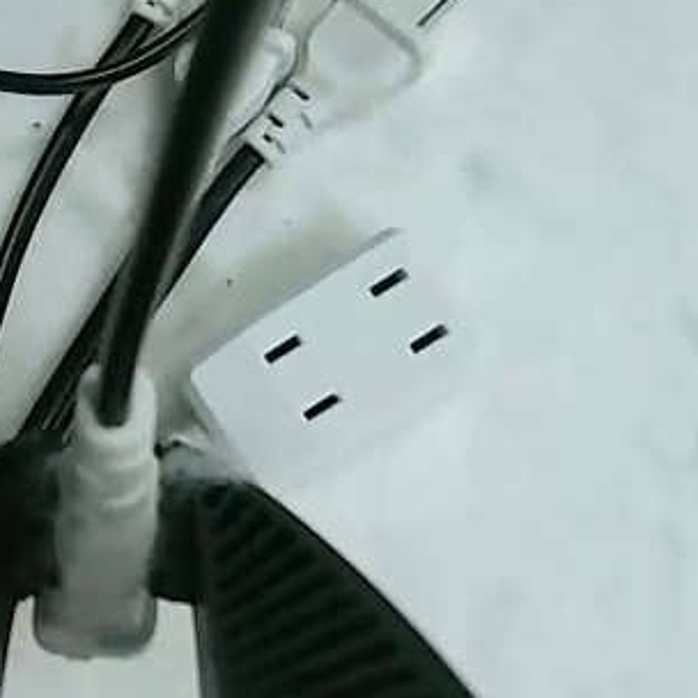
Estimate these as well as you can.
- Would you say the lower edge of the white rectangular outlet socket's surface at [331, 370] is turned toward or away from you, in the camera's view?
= toward me
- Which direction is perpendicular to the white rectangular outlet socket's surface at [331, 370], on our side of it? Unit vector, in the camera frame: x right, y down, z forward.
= x=0.12, y=-0.24, z=-0.96
